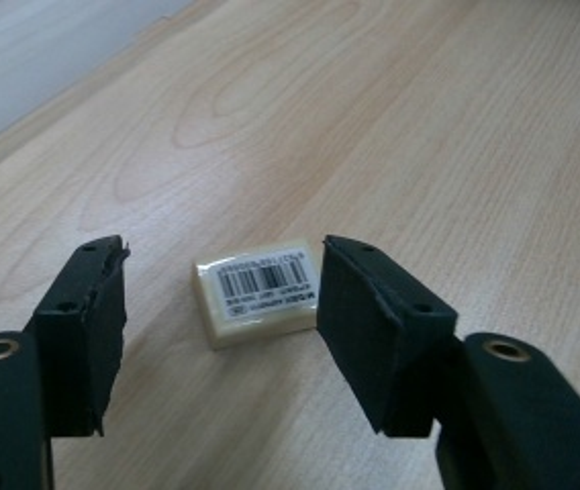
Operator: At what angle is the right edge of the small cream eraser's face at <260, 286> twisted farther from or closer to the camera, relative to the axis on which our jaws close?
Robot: 3 degrees farther
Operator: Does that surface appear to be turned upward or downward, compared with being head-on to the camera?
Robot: up
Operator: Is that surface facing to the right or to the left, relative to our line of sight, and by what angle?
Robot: 13 degrees right
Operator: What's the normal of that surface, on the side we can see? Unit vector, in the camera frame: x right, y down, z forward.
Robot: (0.26, -0.46, -0.85)
